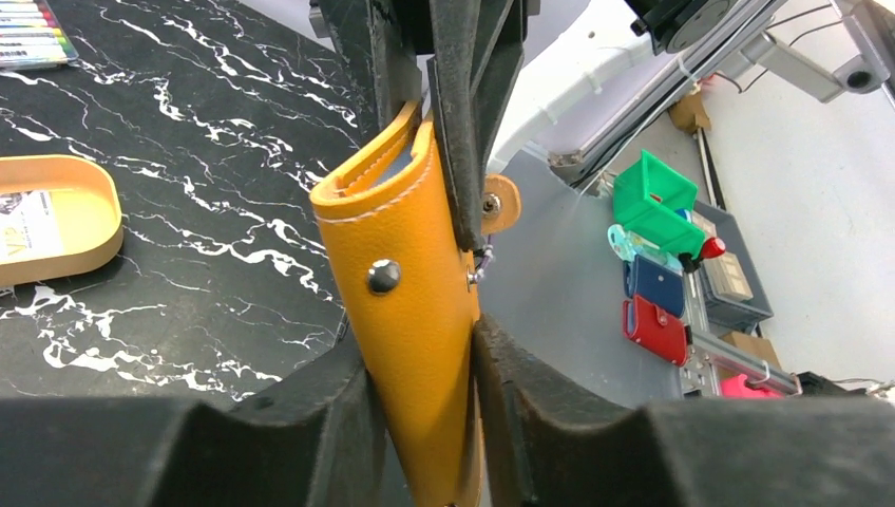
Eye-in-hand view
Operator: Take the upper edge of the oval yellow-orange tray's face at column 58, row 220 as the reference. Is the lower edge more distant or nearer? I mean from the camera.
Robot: nearer
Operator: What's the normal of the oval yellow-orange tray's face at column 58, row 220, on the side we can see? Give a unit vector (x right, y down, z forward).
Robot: [0.47, -0.50, -0.73]
